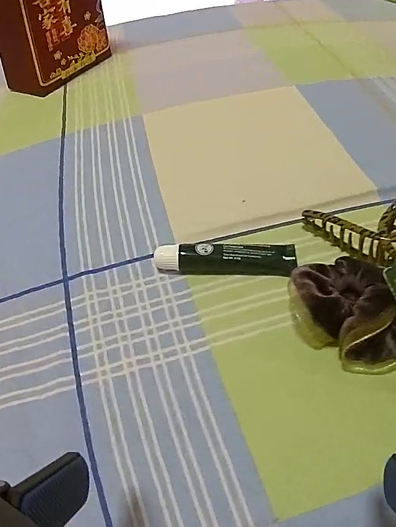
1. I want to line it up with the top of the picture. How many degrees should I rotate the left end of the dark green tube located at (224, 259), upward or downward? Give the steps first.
Ends: left (152, 260); right (297, 260)
Result: 0 deg.
